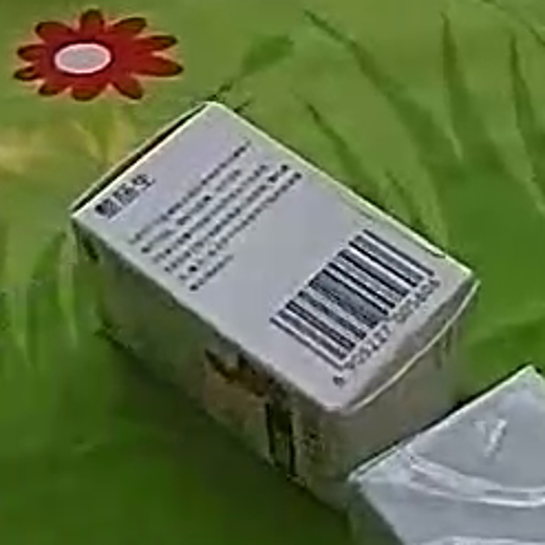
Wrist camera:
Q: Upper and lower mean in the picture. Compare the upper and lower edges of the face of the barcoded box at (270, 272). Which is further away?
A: the upper edge
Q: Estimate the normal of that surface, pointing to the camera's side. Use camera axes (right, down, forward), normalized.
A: [-0.05, -0.57, -0.82]
